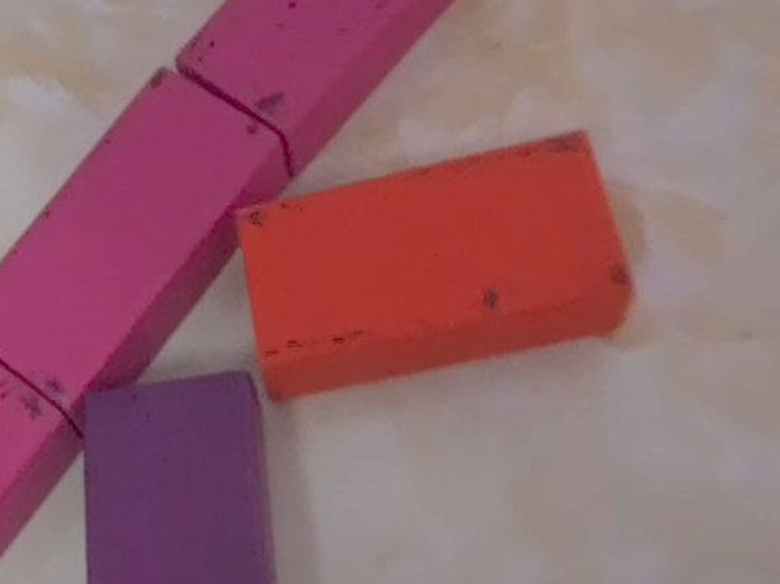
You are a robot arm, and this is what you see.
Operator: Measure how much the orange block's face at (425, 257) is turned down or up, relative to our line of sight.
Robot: Up by 27°
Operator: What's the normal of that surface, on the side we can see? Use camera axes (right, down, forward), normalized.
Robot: x=-0.03, y=-0.43, z=-0.90
